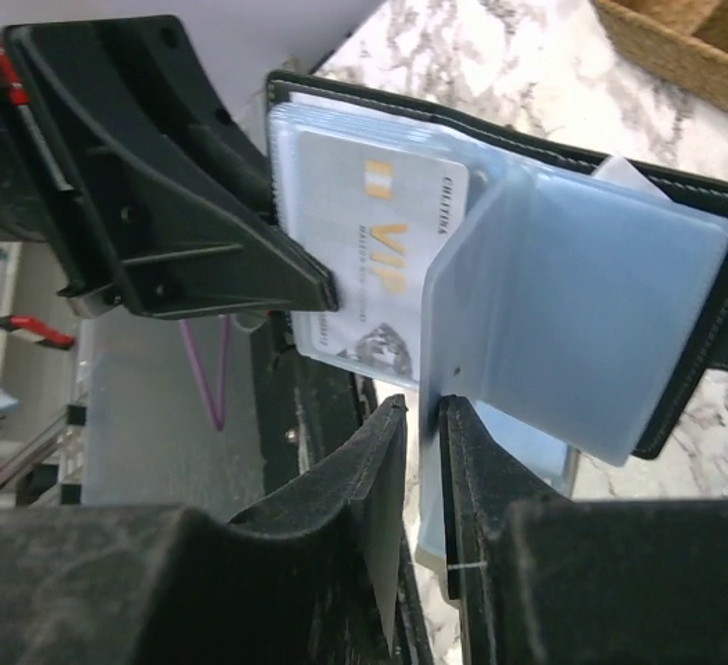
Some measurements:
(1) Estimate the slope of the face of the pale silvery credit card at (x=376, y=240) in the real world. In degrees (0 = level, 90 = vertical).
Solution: 47°
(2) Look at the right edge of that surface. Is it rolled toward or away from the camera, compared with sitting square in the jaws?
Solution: toward
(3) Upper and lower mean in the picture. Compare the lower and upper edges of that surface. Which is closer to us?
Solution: upper
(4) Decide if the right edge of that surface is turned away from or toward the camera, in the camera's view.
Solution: toward
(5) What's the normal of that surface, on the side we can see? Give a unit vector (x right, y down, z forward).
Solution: x=-0.51, y=0.52, z=-0.69
